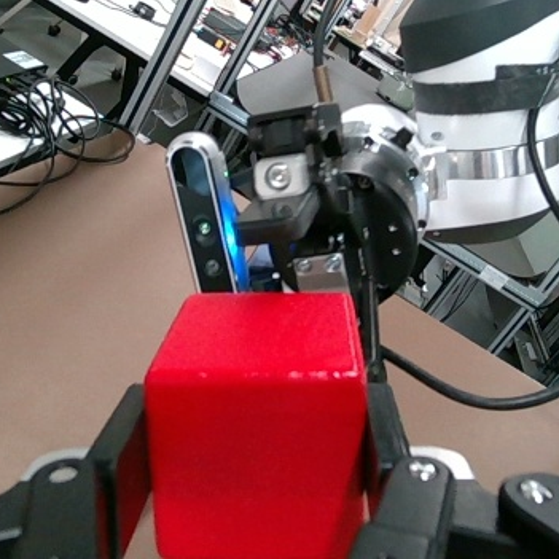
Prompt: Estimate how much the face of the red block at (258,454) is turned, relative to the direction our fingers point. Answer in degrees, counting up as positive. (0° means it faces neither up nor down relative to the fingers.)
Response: -3

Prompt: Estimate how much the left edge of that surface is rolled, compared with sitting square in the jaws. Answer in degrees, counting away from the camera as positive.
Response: 0

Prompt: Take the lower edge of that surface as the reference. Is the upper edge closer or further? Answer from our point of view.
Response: closer

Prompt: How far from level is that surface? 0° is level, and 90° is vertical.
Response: 78°

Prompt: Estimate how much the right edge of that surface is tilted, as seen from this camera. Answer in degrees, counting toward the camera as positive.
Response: 4

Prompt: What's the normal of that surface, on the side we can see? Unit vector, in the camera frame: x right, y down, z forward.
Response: (-0.03, 0.28, -0.96)

